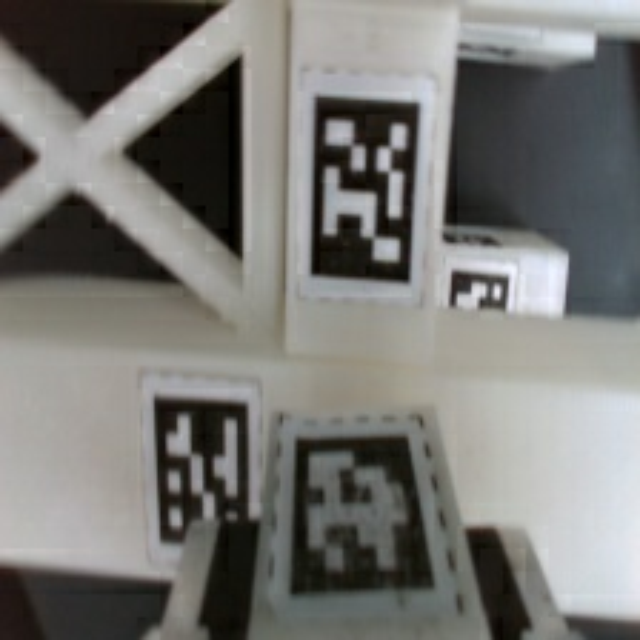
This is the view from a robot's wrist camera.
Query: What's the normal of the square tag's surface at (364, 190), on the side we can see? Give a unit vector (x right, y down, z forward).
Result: (-0.05, 0.29, -0.96)
